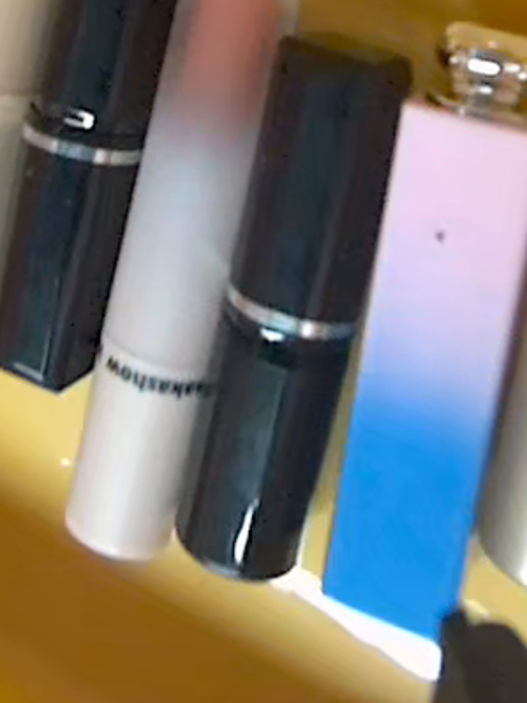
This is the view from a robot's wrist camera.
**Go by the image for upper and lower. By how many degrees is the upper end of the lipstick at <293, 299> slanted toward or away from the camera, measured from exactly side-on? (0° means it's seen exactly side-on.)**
20° toward

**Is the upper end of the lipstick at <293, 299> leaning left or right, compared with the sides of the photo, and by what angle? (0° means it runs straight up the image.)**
13° right

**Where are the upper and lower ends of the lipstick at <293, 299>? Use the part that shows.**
<350, 42> and <231, 575>

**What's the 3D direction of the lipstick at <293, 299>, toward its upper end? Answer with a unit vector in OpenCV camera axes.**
x=0.23, y=-0.90, z=-0.37

